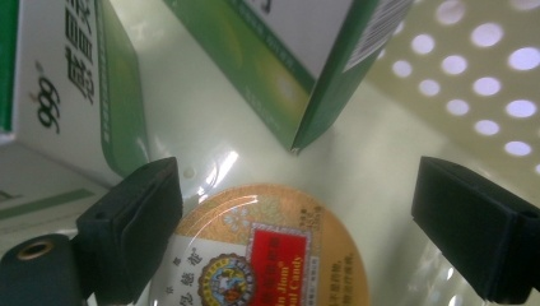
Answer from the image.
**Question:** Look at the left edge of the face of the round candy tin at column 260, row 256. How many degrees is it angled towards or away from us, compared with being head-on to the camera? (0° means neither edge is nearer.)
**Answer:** towards by 4 deg

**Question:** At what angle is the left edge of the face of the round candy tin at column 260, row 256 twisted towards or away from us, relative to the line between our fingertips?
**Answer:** towards by 6 deg

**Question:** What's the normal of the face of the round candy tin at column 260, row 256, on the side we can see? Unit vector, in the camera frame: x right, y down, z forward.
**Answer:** (0.11, -0.28, -0.95)

